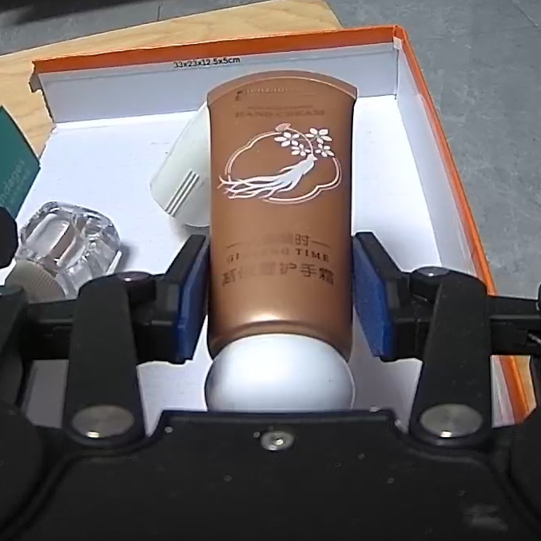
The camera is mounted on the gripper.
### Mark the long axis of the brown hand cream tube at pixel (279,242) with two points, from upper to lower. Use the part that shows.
(276,71) and (282,411)

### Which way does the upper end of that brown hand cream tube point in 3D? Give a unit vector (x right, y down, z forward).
[0.00, -0.85, 0.53]

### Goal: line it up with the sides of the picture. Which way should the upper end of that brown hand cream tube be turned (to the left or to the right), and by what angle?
turn it 1° to the right

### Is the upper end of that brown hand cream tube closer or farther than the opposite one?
farther

